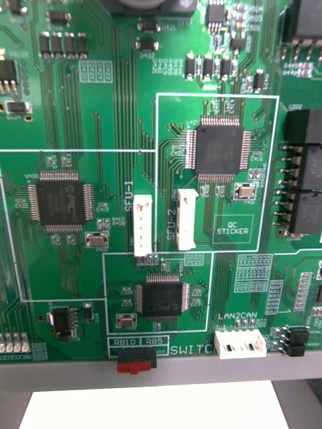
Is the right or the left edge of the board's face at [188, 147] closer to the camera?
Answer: left
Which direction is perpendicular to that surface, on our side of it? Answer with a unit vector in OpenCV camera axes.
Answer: (0.07, 0.31, -0.95)
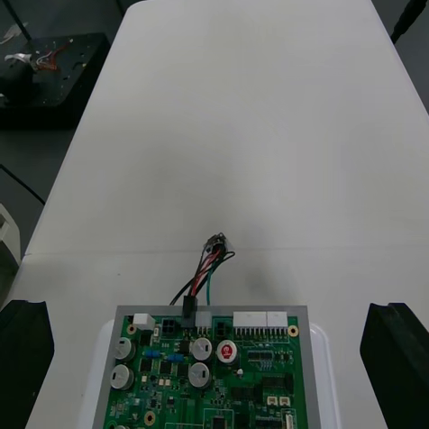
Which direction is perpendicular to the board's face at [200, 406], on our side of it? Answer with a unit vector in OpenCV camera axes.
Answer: (-0.20, -0.43, -0.88)
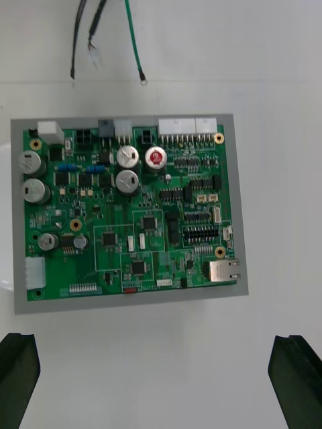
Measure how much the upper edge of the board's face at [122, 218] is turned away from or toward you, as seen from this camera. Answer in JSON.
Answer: {"direction": "away", "degrees": 1}
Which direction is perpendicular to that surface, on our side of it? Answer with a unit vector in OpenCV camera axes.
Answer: (0.08, -0.04, -1.00)
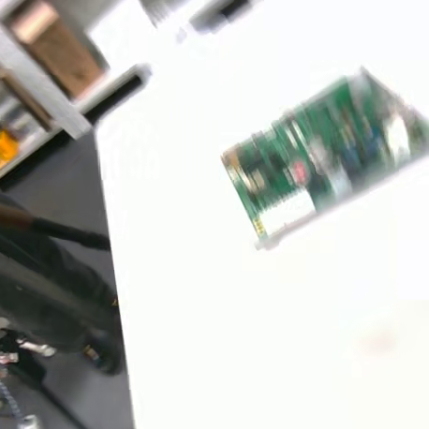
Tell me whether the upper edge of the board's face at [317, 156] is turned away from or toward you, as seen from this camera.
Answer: away
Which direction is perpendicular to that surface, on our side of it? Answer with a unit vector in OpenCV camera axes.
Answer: (-0.45, -0.59, -0.67)
